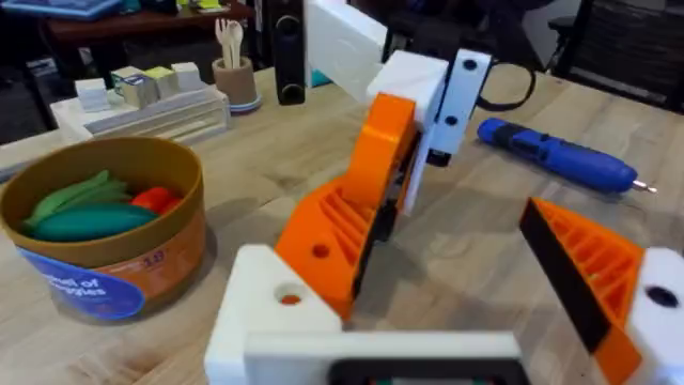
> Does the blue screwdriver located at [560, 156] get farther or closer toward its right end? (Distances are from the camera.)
closer
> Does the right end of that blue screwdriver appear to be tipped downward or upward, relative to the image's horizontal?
down
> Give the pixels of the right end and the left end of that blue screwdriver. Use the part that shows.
[656, 192] and [479, 126]
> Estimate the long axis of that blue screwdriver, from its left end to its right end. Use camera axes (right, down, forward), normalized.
(0.73, 0.44, -0.52)
